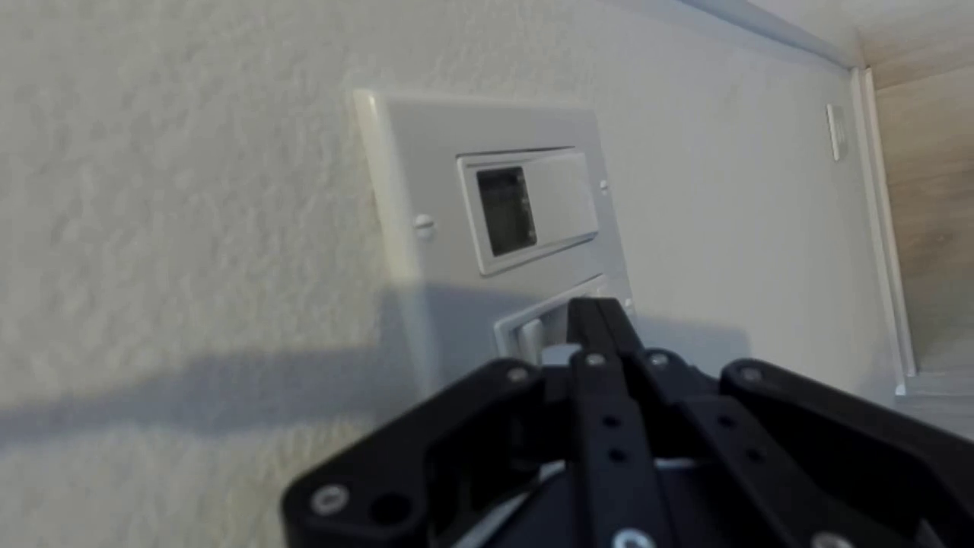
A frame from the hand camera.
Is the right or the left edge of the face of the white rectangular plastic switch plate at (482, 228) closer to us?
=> left
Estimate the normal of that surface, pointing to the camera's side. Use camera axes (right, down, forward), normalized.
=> x=0.75, y=-0.10, z=-0.66
